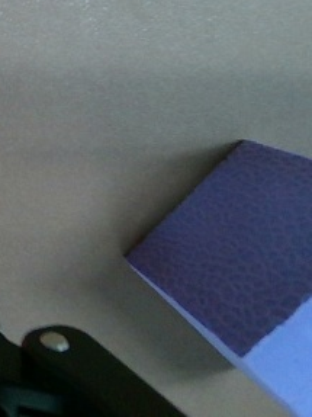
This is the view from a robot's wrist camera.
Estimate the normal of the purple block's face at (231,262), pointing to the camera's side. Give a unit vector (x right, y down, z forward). (-0.57, -0.61, -0.55)
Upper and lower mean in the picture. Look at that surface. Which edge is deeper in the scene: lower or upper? Upper.
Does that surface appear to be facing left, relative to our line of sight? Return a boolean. True
